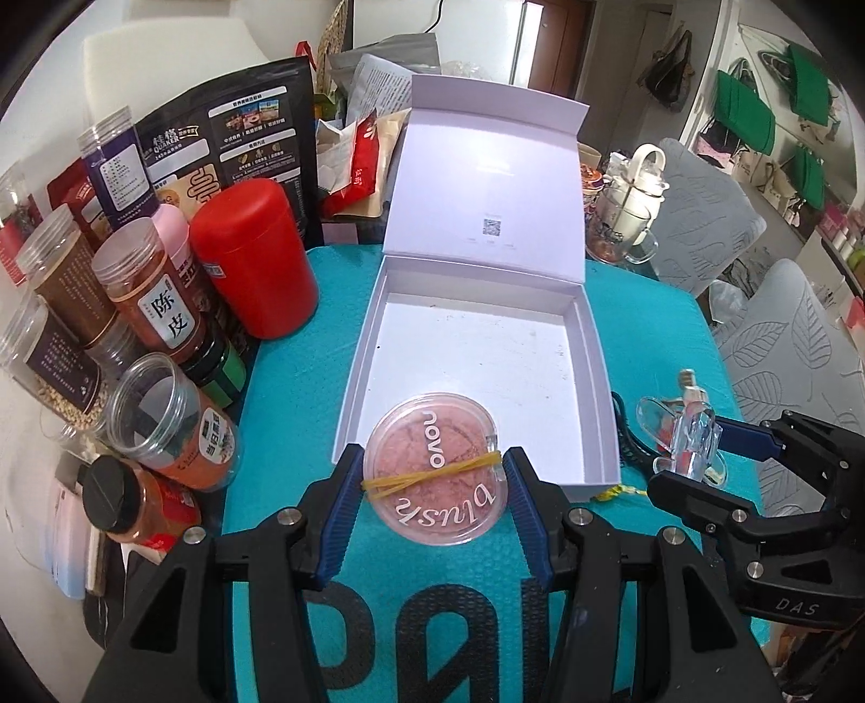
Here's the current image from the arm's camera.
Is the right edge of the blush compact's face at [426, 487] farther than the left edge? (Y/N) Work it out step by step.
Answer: Normal (right, down, forward): [0.18, -0.48, -0.86]
Result: Y
